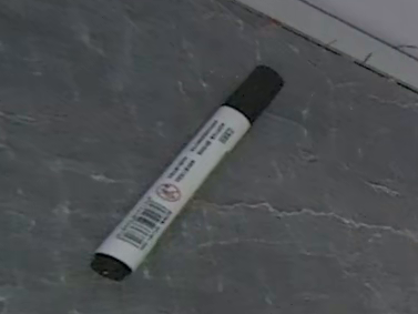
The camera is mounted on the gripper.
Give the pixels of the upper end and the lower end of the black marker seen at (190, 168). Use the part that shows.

(272, 67) and (102, 276)

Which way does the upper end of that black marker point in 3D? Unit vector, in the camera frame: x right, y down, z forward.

x=0.49, y=-0.71, z=0.50

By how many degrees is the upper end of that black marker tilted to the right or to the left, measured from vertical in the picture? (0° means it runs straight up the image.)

To the right by 39 degrees.

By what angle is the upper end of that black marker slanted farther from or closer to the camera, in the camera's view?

Farther from the camera by 29 degrees.

